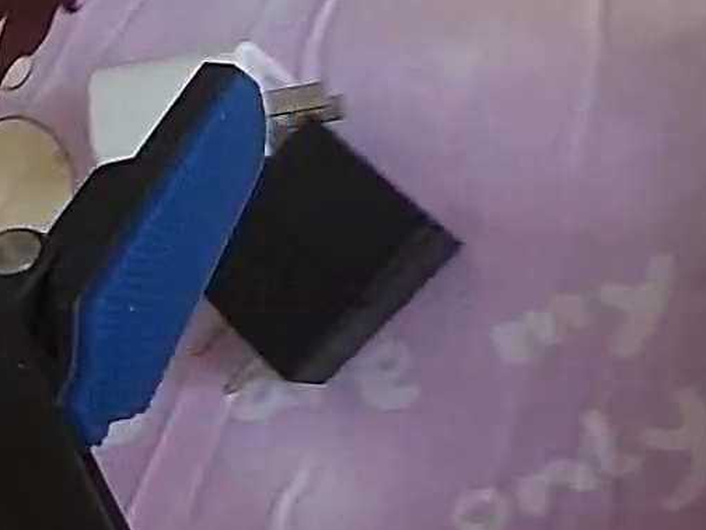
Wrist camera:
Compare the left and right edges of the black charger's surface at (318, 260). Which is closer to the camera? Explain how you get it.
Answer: Normal (right, down, forward): (-0.34, -0.09, -0.94)
Result: Right
